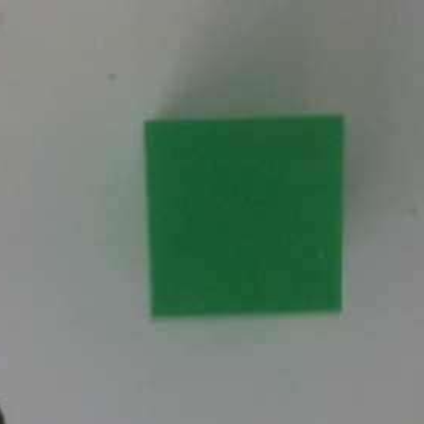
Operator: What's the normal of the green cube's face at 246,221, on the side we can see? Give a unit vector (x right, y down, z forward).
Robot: x=0.03, y=0.09, z=-1.00
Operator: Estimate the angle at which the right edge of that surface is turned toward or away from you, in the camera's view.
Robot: Away by 5 degrees
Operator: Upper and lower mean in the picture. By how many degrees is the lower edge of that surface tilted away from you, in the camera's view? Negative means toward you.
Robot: 6
